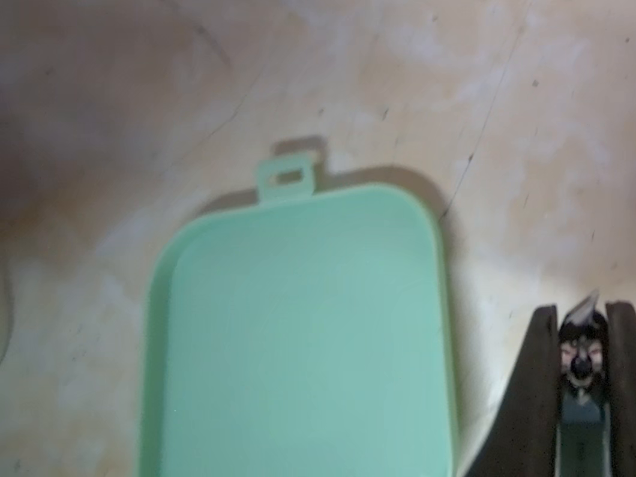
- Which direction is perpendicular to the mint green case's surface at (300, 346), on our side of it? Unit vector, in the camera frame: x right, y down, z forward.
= (-0.57, 0.11, -0.82)
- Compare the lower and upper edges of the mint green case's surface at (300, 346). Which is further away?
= lower
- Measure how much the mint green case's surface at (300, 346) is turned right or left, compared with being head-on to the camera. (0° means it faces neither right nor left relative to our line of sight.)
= left by 36 degrees
